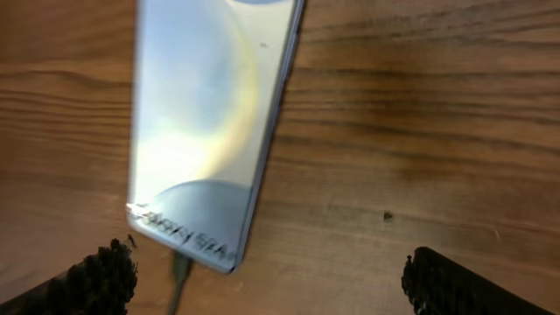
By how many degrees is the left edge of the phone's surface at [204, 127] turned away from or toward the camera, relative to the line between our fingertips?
away from the camera by 19°
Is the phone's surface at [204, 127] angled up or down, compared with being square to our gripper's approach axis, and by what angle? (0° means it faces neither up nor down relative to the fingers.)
up by 7°
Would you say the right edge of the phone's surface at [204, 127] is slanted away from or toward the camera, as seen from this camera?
toward the camera
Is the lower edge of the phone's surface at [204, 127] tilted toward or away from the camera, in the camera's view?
away from the camera
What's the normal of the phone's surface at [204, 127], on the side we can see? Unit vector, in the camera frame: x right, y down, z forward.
[-0.33, 0.29, -0.90]
